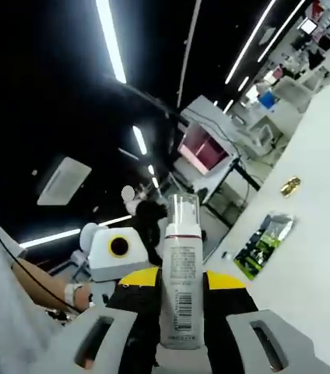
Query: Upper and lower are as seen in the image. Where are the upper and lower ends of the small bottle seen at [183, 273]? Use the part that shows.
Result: [182, 194] and [183, 349]
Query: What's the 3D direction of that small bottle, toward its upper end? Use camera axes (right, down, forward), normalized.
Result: x=0.07, y=-0.74, z=0.66
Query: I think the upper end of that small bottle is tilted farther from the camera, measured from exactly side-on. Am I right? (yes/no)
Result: Yes
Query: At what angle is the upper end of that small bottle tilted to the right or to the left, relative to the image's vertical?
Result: 0°
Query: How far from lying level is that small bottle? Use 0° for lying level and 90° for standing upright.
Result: 30°
